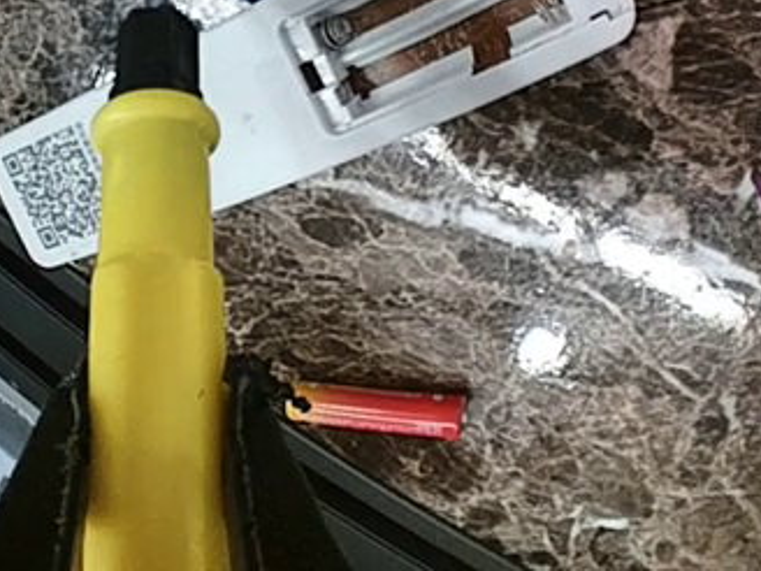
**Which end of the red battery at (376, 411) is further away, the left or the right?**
The left end

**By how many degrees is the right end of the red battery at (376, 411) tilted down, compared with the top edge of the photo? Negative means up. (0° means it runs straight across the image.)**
6

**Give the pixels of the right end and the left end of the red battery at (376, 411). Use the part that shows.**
(465, 419) and (287, 400)

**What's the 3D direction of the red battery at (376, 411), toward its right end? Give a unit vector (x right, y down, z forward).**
[0.96, 0.06, -0.28]

